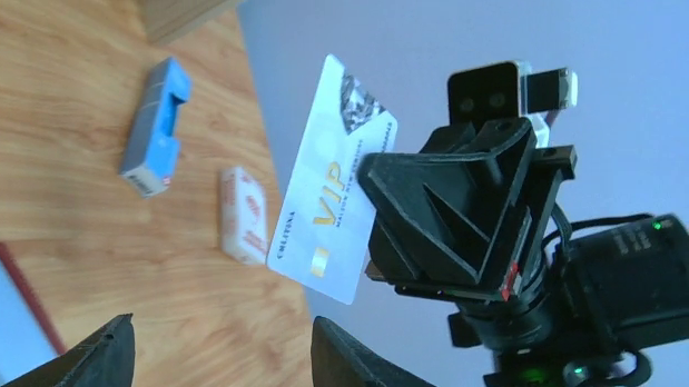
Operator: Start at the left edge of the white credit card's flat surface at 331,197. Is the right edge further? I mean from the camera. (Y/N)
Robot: Y
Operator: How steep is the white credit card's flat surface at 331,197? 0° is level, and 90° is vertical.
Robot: 28°.
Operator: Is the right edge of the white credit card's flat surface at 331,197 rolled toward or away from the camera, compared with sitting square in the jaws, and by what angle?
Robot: Away by 37°.
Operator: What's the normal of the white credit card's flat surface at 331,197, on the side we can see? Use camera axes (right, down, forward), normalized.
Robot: x=0.78, y=-0.03, z=-0.62
